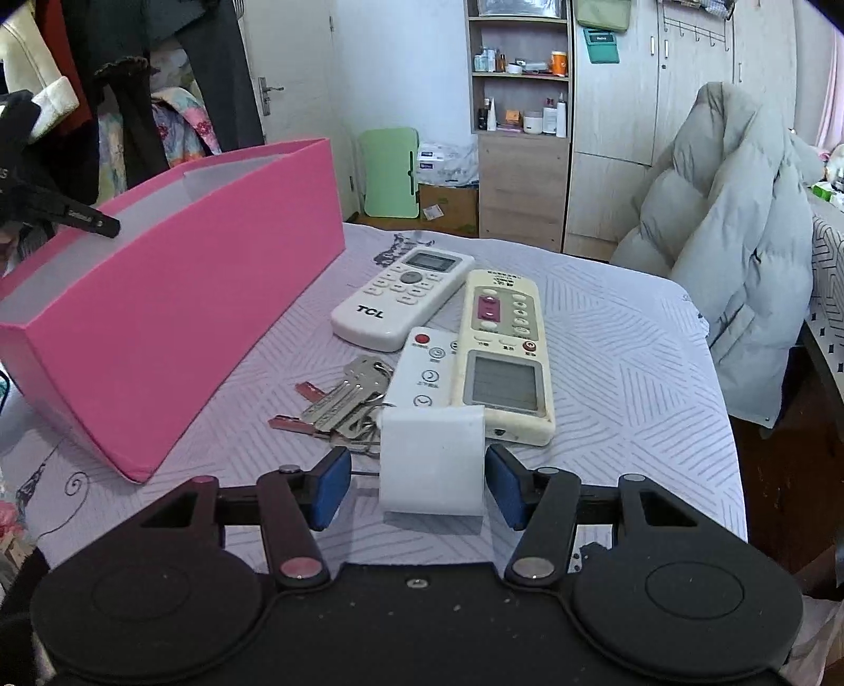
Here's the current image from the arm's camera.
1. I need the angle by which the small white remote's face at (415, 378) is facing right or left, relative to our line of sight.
Right by 2 degrees.
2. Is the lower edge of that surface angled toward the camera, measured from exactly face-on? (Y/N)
Y
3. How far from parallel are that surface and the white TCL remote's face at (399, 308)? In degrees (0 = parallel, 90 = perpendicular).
4 degrees.
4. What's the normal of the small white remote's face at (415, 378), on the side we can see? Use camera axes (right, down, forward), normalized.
[0.03, -0.75, -0.66]
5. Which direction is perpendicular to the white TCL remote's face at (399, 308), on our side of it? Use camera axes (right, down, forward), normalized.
[-0.03, -0.77, -0.64]
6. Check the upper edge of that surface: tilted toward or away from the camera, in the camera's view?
Away.
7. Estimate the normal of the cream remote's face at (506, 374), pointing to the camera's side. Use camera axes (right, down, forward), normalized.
[0.05, -0.76, -0.65]
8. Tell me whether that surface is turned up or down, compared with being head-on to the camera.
Up.
